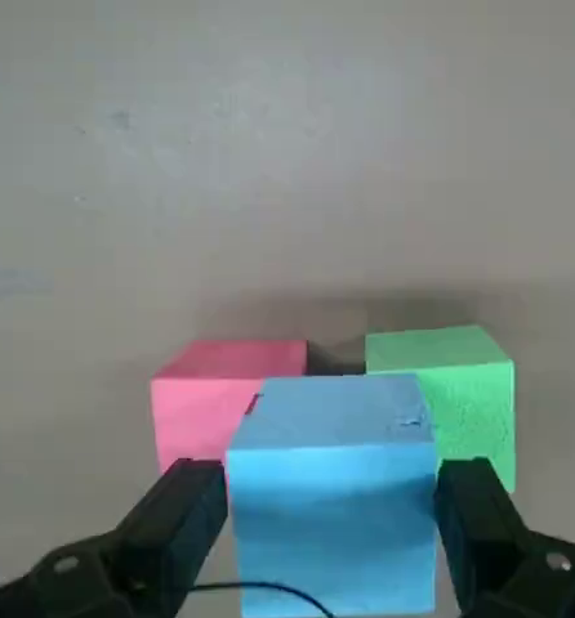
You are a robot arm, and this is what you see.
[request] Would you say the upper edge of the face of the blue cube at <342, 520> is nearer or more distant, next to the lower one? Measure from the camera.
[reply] nearer
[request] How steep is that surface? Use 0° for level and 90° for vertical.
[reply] 2°
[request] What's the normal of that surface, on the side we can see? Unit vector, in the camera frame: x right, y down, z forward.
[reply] [-0.11, 0.17, -0.98]
